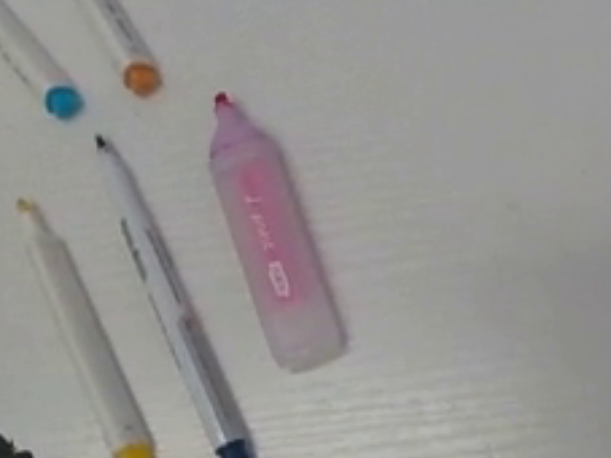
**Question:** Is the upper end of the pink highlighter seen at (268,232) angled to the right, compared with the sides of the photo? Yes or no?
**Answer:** no

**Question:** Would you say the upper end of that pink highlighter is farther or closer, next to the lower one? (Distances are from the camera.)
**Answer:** farther

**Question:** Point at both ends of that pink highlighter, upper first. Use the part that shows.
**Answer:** (220,95) and (315,367)

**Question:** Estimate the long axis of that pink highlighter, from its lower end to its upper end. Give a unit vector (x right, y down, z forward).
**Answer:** x=-0.32, y=-0.90, z=0.30

